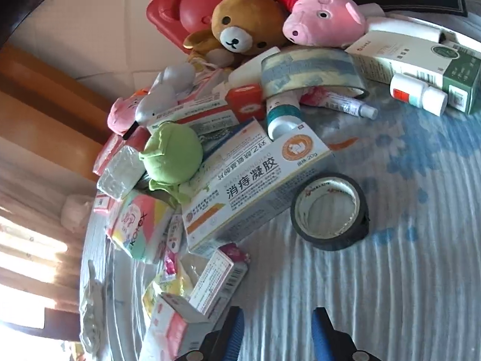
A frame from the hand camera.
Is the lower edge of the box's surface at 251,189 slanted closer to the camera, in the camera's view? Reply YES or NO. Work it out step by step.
Normal (right, down, forward): (-0.59, -0.49, -0.65)
Result: YES
